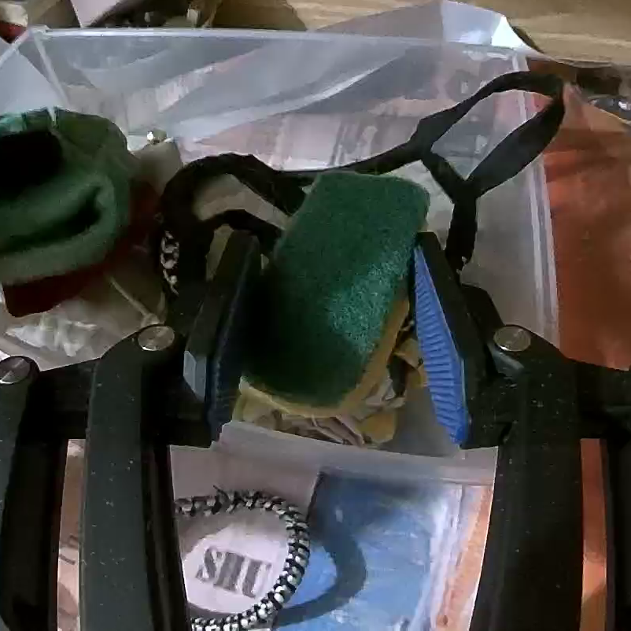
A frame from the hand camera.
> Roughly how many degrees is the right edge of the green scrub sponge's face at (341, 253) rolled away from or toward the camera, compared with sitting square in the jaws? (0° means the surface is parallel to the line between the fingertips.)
Toward by 11 deg.
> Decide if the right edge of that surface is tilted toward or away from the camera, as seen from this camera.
Toward.
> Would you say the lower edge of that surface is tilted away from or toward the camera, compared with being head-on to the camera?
Toward.
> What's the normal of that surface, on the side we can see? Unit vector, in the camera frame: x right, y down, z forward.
x=-0.21, y=-0.40, z=-0.89
